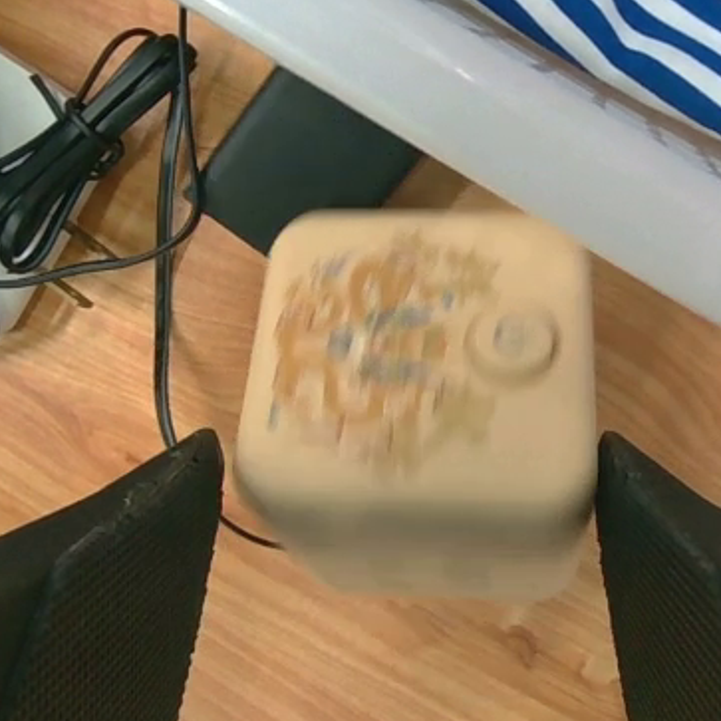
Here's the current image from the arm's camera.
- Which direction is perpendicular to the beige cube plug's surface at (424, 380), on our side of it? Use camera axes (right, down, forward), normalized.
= x=-0.17, y=-0.35, z=-0.92
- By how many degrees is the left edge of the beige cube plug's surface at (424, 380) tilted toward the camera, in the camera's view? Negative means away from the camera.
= -6
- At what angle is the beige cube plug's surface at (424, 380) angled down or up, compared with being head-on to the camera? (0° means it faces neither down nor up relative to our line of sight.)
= Up by 19°.
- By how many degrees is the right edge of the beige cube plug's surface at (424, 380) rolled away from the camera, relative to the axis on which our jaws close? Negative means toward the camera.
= -5
